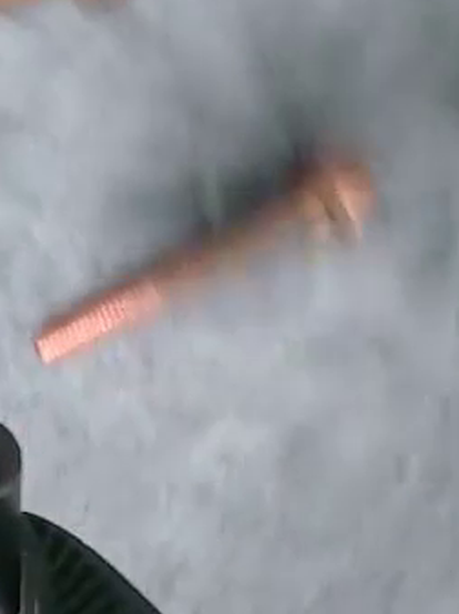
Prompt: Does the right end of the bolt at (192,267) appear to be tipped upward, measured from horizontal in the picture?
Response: yes

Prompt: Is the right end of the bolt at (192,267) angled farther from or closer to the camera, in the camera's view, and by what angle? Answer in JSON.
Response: {"direction": "closer", "degrees": 5}

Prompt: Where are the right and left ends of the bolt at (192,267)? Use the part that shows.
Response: (368,173) and (37,351)

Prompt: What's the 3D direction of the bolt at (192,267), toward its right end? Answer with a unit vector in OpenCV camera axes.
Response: x=0.89, y=-0.46, z=-0.07

